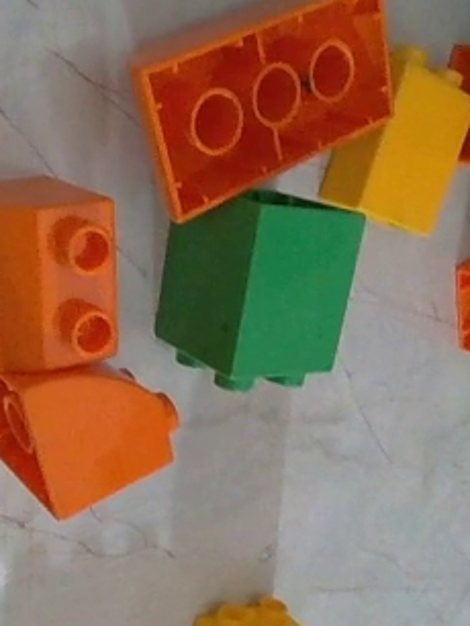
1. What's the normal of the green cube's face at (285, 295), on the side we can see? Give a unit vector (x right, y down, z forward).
x=0.59, y=0.28, z=-0.76
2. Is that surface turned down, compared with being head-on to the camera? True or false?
true
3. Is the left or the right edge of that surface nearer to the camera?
left
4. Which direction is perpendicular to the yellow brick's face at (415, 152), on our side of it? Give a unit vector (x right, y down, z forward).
x=0.60, y=0.28, z=-0.75
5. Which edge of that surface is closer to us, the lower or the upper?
upper
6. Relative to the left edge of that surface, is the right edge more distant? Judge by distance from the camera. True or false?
true
